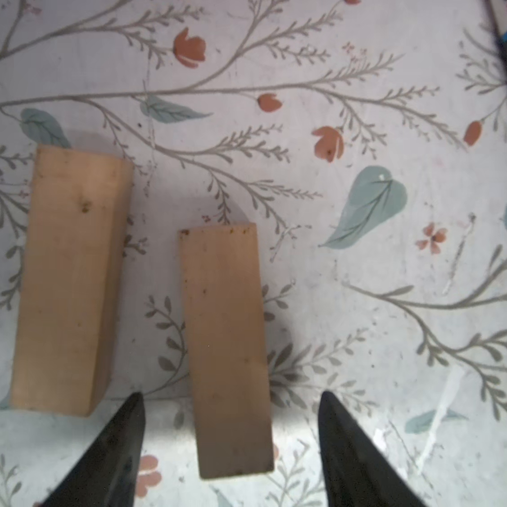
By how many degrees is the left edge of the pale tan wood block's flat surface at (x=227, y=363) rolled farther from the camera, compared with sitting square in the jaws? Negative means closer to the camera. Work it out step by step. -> Normal (right, down, forward): x=0.10, y=0.07, z=-0.99
Line between the fingertips: x=1.00, y=-0.01, z=0.09
Result: -1
